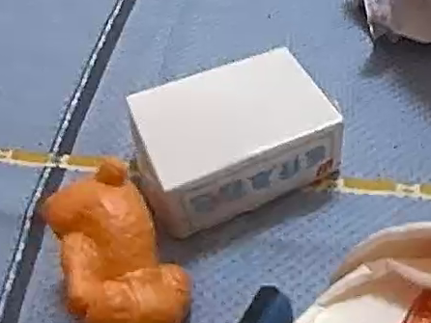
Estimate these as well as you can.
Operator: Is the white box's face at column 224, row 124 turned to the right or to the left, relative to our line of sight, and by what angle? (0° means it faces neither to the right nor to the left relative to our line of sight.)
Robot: Left by 7 deg
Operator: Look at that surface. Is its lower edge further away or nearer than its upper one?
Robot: Nearer
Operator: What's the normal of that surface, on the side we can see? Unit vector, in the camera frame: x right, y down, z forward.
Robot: x=-0.11, y=-0.64, z=-0.76
